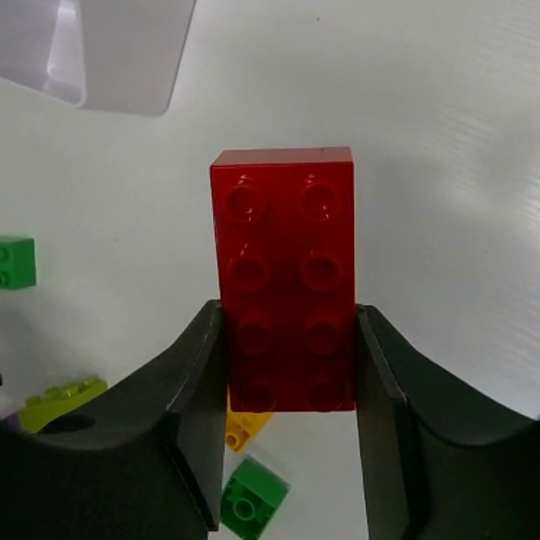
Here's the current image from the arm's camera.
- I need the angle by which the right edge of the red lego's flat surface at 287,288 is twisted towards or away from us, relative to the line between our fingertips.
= Towards us by 3°.
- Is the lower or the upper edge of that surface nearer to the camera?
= The upper edge.
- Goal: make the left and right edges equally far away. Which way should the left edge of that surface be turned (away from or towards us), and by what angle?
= Turn it towards us by 4°.
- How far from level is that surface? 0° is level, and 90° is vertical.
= 19°.
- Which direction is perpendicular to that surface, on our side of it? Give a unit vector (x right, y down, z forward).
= [-0.10, 0.32, -0.94]
